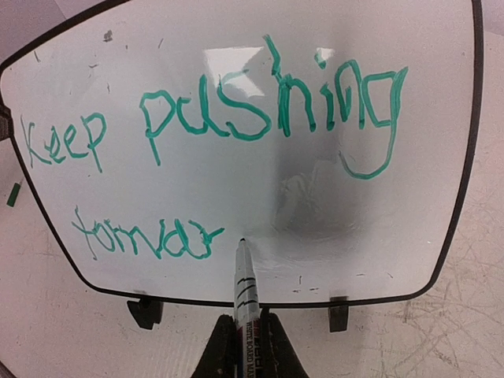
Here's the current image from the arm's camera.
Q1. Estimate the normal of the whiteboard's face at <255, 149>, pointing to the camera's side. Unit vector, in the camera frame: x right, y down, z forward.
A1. [-0.13, 0.49, -0.86]

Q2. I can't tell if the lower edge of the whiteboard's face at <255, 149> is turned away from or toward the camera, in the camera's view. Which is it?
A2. away from the camera

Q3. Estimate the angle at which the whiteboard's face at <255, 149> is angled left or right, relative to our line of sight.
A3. left by 7 degrees

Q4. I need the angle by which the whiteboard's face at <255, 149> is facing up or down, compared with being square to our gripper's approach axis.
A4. down by 3 degrees

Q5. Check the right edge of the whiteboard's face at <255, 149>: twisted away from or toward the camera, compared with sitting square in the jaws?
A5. toward the camera

